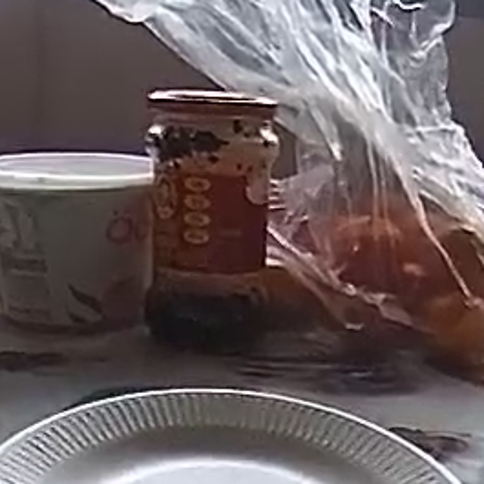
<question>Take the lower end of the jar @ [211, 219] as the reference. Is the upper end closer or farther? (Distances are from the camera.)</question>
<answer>closer</answer>
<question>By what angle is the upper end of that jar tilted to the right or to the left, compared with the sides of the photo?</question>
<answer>to the right by 4°</answer>
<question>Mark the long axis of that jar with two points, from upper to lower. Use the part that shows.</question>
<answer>[218, 91] and [202, 347]</answer>
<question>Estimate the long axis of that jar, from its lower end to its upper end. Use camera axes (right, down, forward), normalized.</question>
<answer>x=0.09, y=-0.98, z=-0.20</answer>
